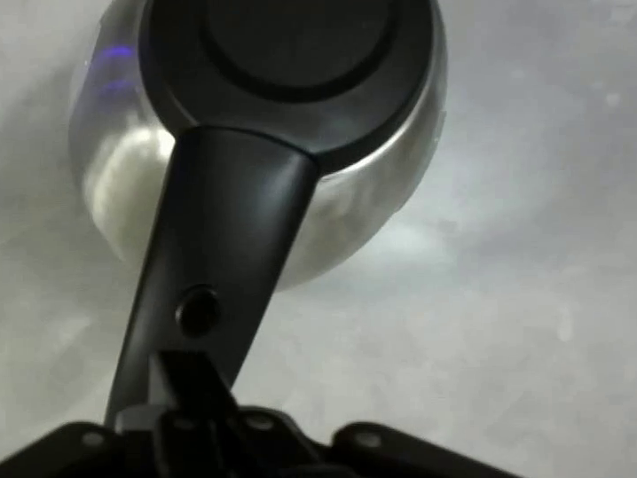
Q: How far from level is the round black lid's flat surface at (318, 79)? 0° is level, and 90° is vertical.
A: 8°
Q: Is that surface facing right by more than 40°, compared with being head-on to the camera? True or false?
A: False
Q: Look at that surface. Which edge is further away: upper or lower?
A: The upper edge
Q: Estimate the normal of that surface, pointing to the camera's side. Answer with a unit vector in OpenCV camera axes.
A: [0.28, -0.16, -0.95]
